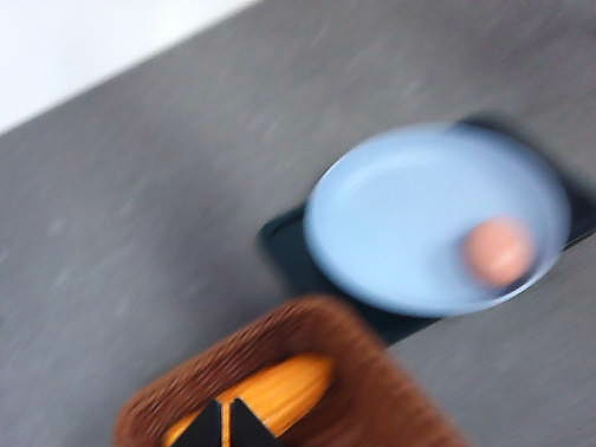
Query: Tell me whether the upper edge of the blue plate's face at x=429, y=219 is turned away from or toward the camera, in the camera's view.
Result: away
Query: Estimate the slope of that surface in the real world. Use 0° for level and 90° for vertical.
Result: 1°
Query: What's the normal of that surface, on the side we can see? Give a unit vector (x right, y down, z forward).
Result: [-0.11, -0.60, -0.79]
